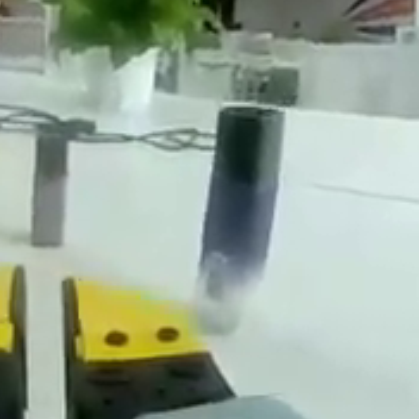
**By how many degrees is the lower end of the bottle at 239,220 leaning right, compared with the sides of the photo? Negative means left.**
-10

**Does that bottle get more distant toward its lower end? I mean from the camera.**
yes

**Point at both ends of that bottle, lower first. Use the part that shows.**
214,333 and 256,104

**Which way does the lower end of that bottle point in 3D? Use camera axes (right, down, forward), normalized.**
(-0.13, 0.94, 0.32)

